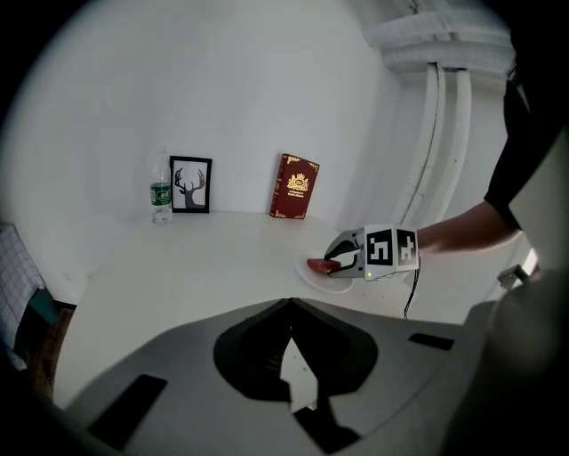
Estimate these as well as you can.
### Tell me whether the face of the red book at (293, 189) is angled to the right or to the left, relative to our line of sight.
to the right

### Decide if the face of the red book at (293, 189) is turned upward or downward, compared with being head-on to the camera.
downward

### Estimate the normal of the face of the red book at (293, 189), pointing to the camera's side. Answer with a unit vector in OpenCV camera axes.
x=0.39, y=0.44, z=-0.81

